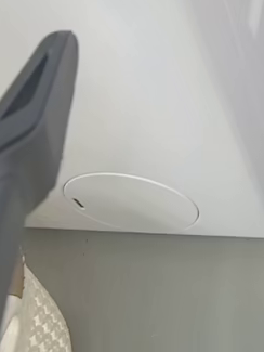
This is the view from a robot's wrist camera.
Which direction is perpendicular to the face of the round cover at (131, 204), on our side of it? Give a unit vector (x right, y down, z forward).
[-0.21, 0.88, -0.42]
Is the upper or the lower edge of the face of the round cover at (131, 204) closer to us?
The upper edge.
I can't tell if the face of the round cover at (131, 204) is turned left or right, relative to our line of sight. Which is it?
Left.
